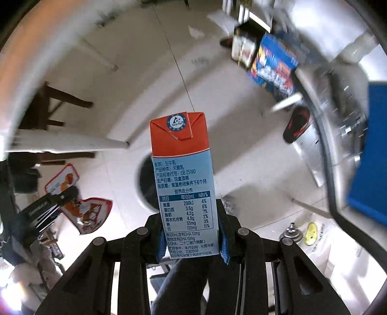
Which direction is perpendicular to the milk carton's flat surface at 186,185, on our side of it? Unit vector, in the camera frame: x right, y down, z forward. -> [-0.02, -0.02, -1.00]
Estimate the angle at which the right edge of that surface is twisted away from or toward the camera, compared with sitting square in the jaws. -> toward the camera by 2°
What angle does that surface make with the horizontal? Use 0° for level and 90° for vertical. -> 7°
